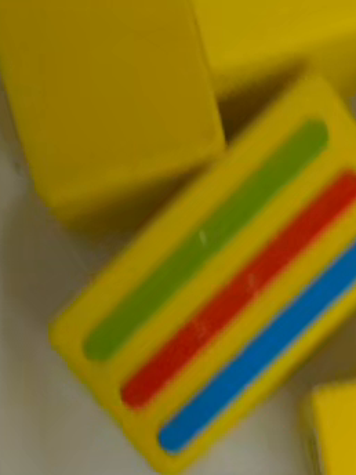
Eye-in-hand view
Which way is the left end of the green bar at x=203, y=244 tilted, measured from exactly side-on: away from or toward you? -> Toward
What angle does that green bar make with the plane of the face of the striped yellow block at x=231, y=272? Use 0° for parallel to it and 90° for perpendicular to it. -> 1°
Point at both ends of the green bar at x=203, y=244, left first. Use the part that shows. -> x=88, y=356 and x=326, y=124
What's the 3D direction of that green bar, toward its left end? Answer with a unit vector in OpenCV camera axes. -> (-0.76, 0.64, -0.13)
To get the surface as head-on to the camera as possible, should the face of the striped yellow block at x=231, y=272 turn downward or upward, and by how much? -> Turn it 10° down
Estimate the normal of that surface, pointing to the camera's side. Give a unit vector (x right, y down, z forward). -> (-0.02, -0.20, -0.98)
